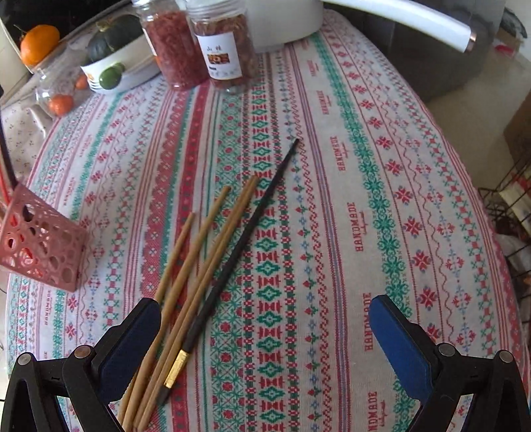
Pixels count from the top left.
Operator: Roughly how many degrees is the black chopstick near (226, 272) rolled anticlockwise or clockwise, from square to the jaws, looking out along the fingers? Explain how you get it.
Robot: Ends: upper (298, 139); lower (159, 403)
Axis, lower to upper (right, down, forward): (0.43, -0.82, 0.36)
Fingers: (0.00, -0.23, 0.97)
Result: clockwise by 31 degrees
